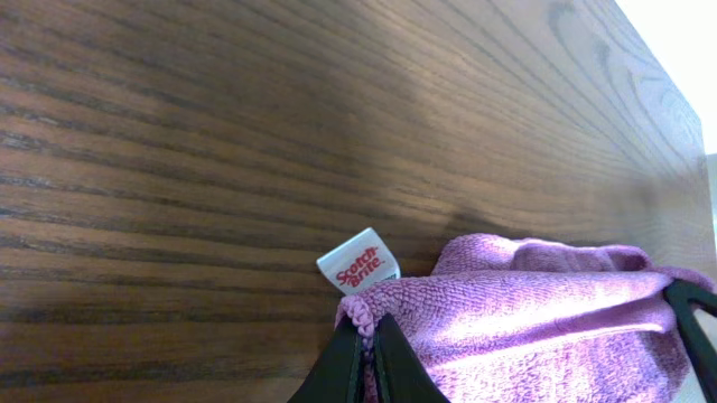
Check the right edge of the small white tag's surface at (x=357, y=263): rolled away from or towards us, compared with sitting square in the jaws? Away.
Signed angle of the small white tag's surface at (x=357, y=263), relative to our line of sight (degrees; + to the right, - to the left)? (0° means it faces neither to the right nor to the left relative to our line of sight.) 37
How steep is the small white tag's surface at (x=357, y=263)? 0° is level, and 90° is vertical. 2 degrees.
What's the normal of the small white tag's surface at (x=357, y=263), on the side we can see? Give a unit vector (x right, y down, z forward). x=0.60, y=-0.13, z=-0.79
